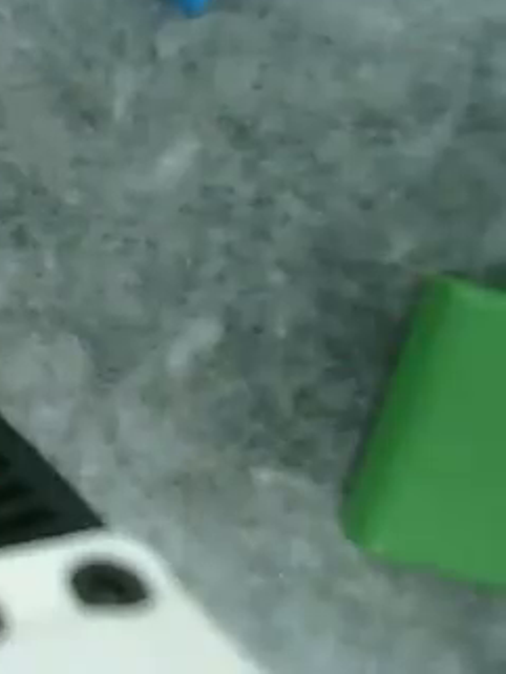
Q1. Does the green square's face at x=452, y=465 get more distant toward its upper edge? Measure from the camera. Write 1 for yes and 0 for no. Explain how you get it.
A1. Normal (right, down, forward): x=0.02, y=0.24, z=-0.97
Result: 0

